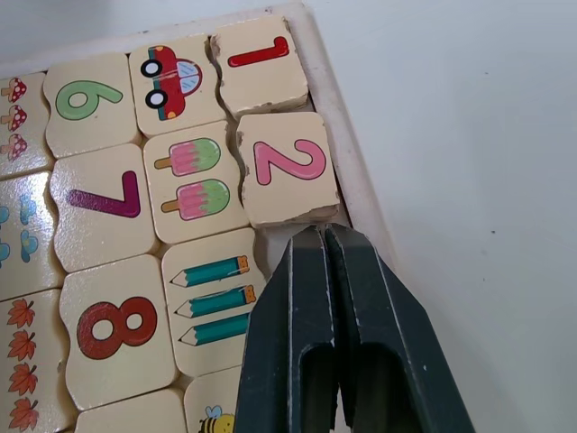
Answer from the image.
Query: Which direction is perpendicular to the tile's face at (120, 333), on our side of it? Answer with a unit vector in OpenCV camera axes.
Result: [0.01, -0.28, -0.96]
